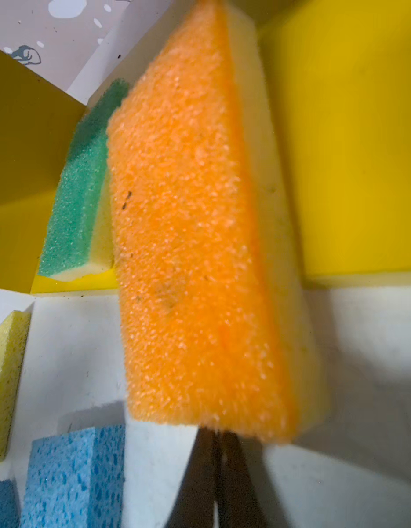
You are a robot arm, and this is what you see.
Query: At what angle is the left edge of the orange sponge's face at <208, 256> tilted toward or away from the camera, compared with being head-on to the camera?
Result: away from the camera by 47°
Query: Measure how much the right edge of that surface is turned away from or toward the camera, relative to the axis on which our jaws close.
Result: toward the camera by 45°
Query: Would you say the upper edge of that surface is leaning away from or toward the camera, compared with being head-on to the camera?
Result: away from the camera
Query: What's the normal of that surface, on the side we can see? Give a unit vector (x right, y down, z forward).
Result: [-0.73, -0.09, -0.68]
